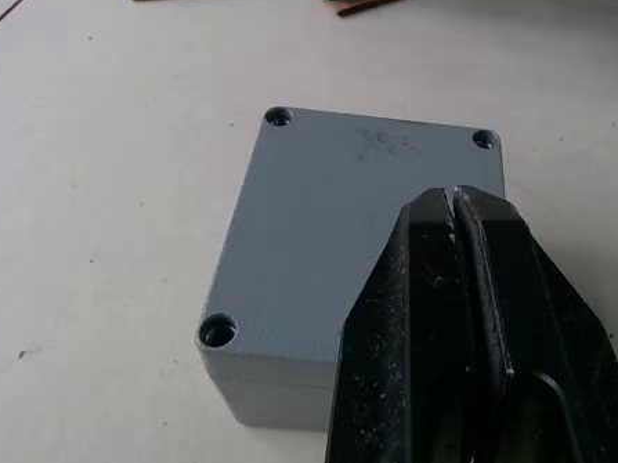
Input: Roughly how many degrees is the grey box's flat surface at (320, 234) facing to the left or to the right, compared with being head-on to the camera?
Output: left by 1°
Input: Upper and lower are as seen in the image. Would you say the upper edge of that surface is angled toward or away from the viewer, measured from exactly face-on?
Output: away
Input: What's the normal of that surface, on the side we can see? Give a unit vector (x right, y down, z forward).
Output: (-0.04, -0.55, -0.84)
